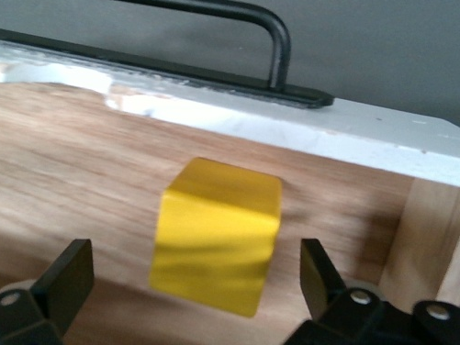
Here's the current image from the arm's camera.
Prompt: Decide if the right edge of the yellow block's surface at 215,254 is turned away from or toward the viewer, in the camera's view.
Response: toward

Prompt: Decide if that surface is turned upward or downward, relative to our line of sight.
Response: down

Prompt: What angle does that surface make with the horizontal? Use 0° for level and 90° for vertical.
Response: 2 degrees

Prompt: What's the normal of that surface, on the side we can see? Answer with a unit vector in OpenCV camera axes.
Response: [-0.16, 0.35, -0.92]

